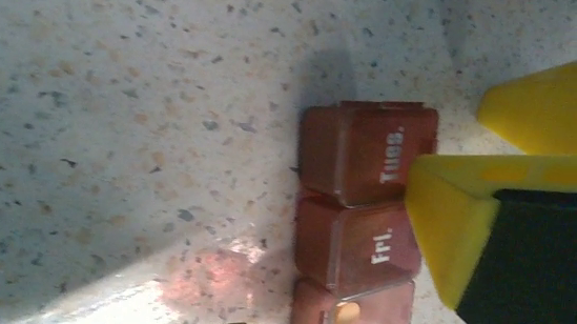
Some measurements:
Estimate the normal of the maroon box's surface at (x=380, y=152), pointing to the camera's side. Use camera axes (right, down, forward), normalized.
x=0.51, y=0.14, z=-0.85
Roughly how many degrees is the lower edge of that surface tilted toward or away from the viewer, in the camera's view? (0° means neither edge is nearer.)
away by 10°
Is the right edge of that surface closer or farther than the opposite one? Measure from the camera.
farther
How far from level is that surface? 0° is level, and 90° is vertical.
4°
